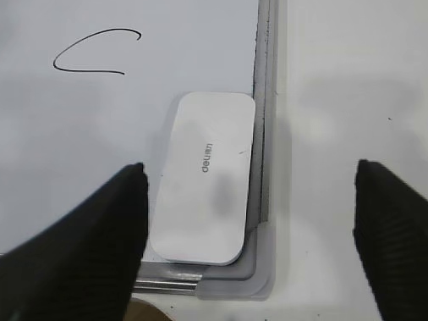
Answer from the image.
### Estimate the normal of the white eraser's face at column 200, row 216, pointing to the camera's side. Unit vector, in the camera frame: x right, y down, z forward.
[-0.11, -0.35, -0.93]

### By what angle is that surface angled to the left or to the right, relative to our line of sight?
left by 8 degrees

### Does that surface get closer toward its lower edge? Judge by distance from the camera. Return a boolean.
true

